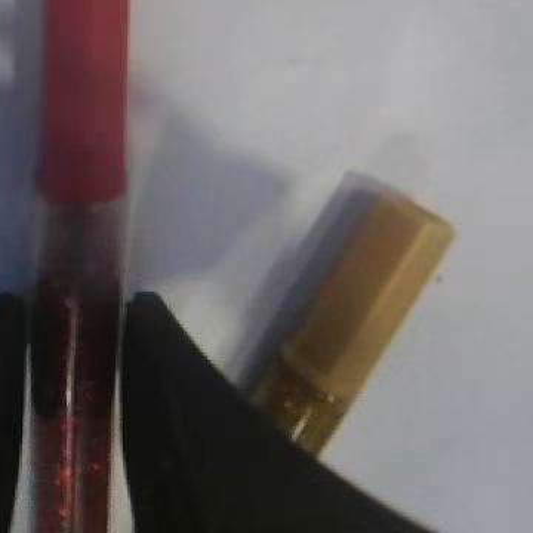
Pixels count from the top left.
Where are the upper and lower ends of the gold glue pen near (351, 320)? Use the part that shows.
(423, 208) and (280, 431)
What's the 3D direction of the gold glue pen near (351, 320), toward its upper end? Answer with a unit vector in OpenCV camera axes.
[0.48, -0.83, -0.28]
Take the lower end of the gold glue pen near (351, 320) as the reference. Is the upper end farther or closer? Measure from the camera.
closer
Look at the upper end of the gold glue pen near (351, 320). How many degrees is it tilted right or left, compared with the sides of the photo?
right by 33°
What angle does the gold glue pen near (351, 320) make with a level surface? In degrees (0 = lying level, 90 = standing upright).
1°
